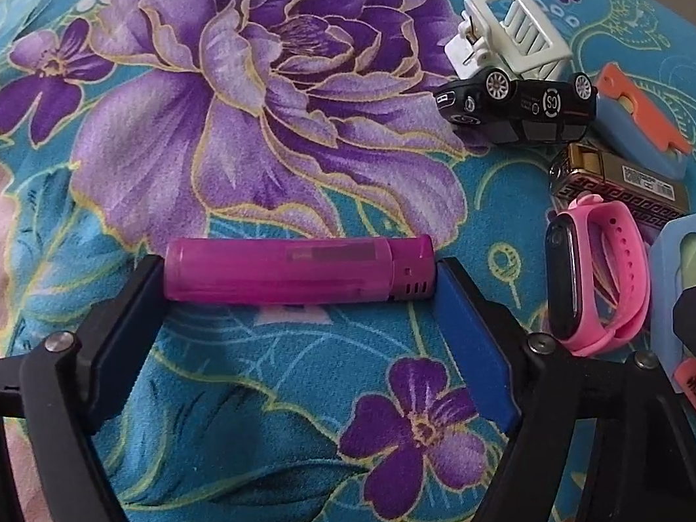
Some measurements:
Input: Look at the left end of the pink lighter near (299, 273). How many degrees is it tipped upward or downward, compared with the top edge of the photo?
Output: downward by 2 degrees
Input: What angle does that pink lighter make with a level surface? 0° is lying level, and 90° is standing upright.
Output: 1 degree
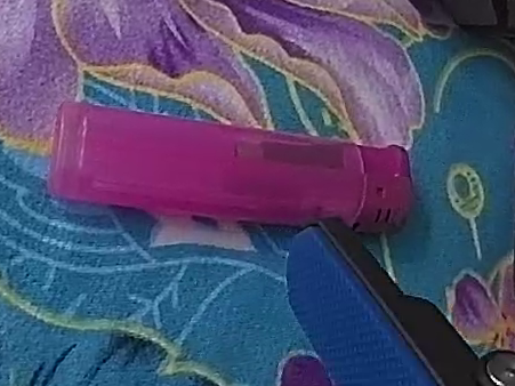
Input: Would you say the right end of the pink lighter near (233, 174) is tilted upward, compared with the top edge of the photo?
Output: nope
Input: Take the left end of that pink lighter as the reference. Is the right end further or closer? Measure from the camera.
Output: further
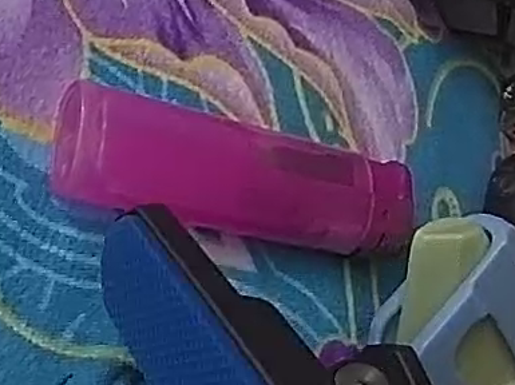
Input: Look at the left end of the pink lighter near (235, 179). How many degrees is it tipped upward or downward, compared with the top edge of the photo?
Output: upward by 15 degrees
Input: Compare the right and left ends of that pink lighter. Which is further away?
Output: the right end
